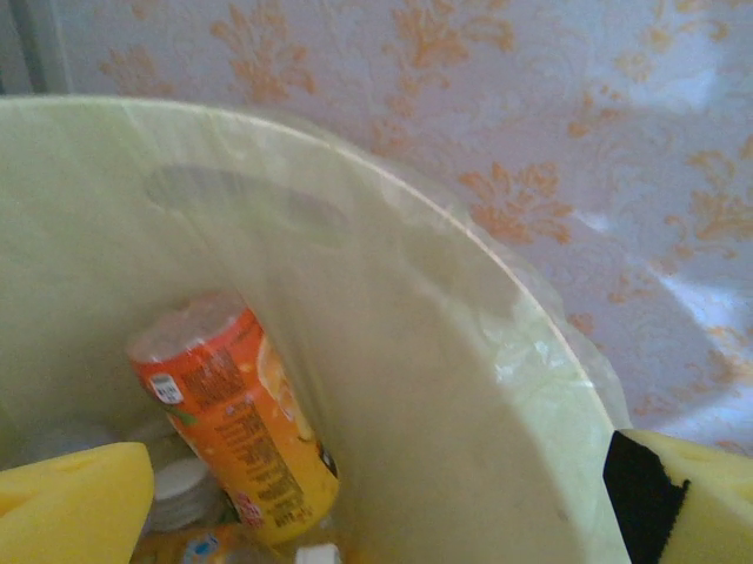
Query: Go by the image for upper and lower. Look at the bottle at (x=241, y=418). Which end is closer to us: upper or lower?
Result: The upper end.
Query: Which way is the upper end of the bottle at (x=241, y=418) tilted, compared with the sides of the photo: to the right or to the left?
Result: To the left.
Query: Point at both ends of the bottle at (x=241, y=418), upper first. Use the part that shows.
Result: (x=173, y=310) and (x=312, y=530)
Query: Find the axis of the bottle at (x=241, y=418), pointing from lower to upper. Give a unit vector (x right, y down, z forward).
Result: (-0.33, -0.84, -0.42)
